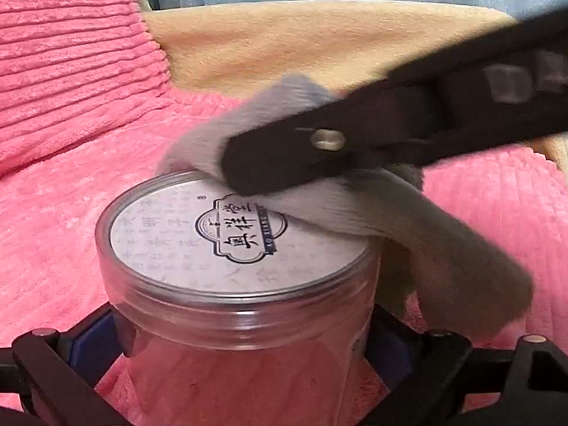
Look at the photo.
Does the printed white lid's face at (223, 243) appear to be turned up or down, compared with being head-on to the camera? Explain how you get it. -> Normal (right, down, forward): (0.05, -0.84, -0.54)
Result: Up.
